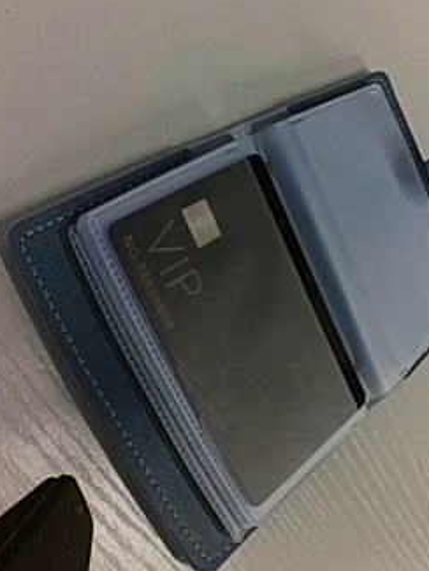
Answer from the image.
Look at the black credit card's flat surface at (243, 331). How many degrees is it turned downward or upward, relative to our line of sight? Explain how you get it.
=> Normal (right, down, forward): (0.60, -0.08, -0.80)
Result: up by 2°
